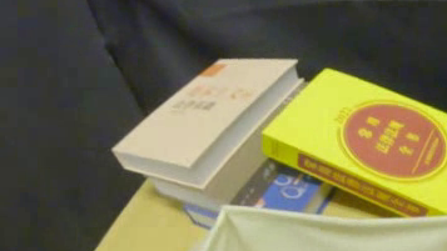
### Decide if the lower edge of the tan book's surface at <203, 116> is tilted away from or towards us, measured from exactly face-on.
Towards.

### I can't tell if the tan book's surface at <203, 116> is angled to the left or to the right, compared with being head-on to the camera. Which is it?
Left.

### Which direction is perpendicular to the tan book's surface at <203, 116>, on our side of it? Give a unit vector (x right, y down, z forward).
x=-0.34, y=-0.80, z=-0.49

